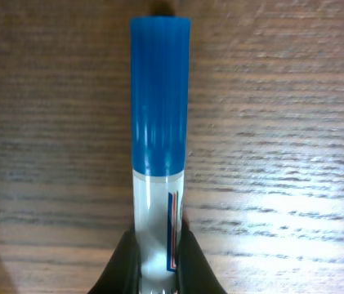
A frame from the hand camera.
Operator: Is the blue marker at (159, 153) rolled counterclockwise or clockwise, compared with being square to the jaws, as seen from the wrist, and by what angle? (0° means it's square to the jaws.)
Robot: 0 degrees
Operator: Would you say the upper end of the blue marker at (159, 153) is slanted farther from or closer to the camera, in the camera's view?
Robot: closer to the camera
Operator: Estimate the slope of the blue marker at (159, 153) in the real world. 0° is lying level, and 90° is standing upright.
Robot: 5 degrees
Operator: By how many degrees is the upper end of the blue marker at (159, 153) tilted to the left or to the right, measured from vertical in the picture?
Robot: 0 degrees
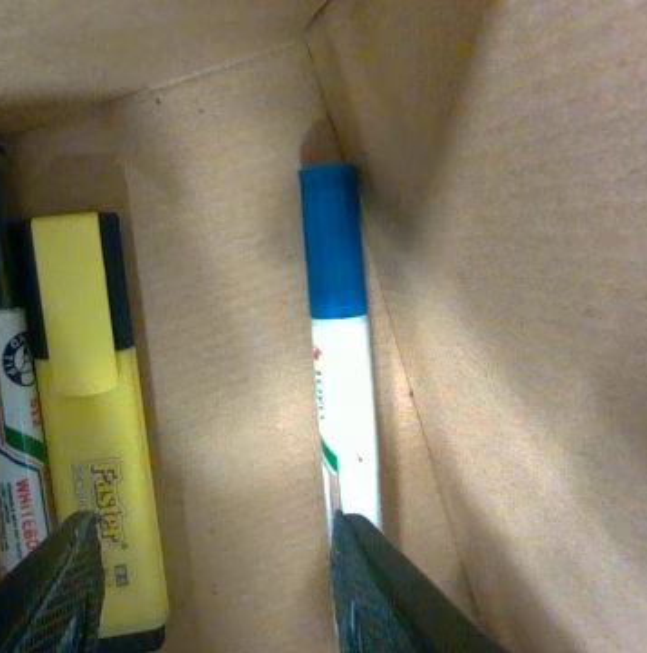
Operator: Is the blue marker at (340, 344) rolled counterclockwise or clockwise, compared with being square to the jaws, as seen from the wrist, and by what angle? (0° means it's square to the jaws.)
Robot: 7 degrees counterclockwise
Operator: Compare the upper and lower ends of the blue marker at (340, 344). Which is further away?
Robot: the lower end
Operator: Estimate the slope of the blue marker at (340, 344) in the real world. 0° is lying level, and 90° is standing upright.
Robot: 1 degree
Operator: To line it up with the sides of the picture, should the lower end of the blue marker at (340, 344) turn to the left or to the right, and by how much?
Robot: turn it 4 degrees to the left
